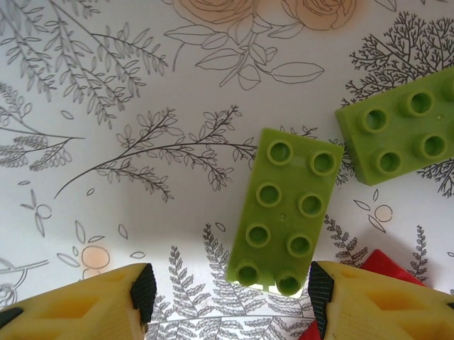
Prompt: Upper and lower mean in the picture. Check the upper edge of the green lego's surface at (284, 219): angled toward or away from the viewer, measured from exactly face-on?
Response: toward

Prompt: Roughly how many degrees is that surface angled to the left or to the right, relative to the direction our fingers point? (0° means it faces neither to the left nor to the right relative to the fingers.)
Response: 3 degrees left

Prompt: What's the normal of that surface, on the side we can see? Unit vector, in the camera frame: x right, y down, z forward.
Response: (-0.05, 0.10, -0.99)

